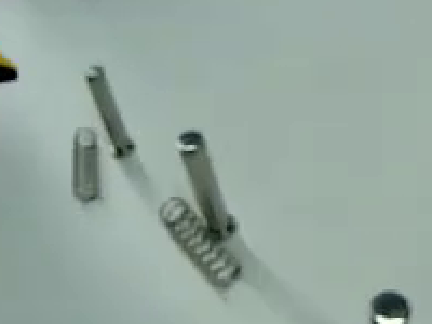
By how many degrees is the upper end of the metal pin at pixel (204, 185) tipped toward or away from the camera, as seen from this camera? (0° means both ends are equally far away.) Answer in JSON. {"direction": "toward", "degrees": 46}
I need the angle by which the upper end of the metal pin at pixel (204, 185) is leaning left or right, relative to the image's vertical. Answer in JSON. {"direction": "left", "degrees": 18}
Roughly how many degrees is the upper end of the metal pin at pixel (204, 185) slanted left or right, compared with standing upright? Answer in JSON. {"direction": "none", "degrees": 0}
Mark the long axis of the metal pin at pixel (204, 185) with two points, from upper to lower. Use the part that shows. (187, 131) and (223, 238)
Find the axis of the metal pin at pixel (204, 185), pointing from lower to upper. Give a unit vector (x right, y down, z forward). x=-0.20, y=-0.71, z=-0.68
